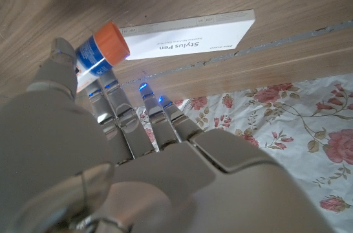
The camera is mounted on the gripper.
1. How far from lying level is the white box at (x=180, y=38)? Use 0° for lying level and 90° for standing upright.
0 degrees.
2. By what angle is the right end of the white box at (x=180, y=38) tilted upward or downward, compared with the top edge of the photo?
7 degrees up.
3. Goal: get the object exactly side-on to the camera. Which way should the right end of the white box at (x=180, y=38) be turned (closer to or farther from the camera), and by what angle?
Turn it 7 degrees closer to the camera.
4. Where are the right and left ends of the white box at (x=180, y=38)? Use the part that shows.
(x=252, y=29) and (x=122, y=45)
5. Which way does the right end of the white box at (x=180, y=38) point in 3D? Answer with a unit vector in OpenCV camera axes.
[1.00, -0.04, 0.08]
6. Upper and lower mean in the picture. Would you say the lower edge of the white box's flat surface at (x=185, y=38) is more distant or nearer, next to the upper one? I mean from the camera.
More distant.
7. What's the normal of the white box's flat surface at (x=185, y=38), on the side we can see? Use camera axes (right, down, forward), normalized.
[0.05, 0.98, -0.20]
